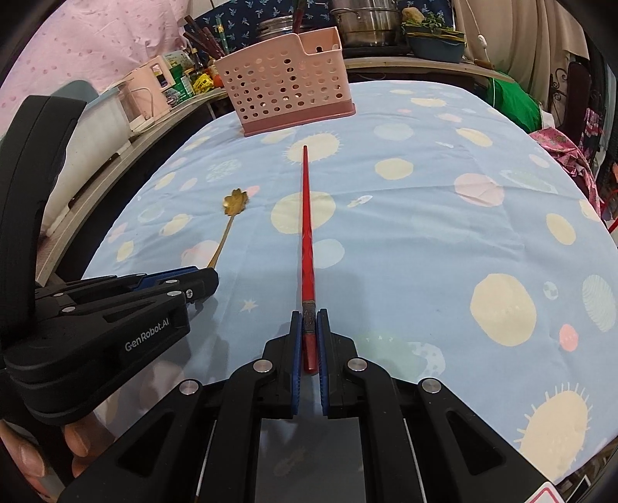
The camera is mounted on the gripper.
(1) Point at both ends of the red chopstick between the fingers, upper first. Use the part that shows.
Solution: (304, 145) and (311, 374)
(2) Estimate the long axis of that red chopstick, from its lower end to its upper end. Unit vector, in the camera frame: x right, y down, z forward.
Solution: (-0.03, -0.74, 0.67)
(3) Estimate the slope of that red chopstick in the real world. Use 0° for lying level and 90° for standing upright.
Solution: 2 deg.
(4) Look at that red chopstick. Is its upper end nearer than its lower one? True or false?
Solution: False.
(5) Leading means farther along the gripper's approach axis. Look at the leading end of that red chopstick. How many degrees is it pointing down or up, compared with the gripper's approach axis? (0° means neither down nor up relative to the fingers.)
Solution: 35 deg up.
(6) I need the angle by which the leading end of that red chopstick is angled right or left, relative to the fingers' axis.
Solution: 2 deg left.
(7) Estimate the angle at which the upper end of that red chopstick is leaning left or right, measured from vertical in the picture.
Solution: 2 deg left.
